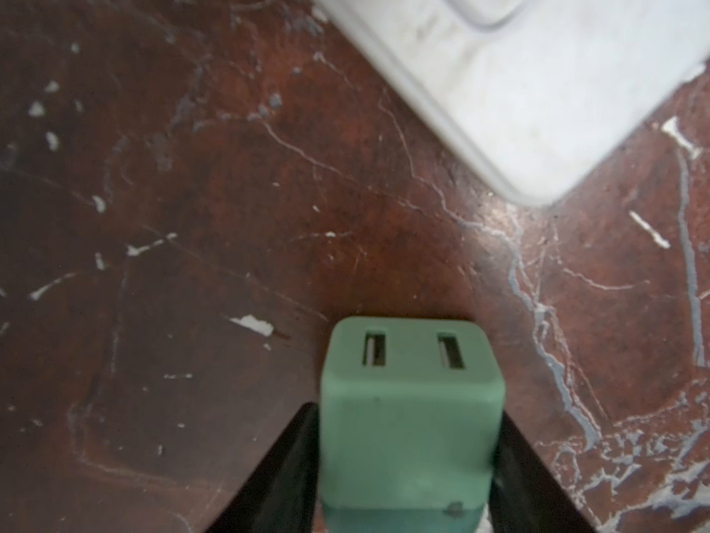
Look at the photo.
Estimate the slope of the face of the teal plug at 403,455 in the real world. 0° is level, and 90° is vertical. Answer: 9 degrees
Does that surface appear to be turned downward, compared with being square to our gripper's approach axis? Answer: no
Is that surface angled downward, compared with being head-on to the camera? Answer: yes
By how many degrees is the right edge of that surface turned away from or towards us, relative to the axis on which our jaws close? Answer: 2 degrees away from us
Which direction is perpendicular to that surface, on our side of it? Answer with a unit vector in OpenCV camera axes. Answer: (-0.09, 0.31, -0.95)
